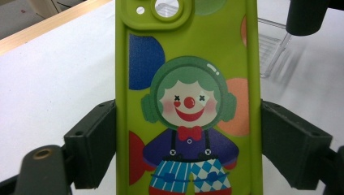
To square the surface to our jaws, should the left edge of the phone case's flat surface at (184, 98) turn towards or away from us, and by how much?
0°

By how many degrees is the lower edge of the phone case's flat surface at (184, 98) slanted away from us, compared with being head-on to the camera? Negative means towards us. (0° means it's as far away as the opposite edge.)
-1

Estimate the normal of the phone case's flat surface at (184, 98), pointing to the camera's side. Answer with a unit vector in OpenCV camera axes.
[0.00, -0.02, -1.00]

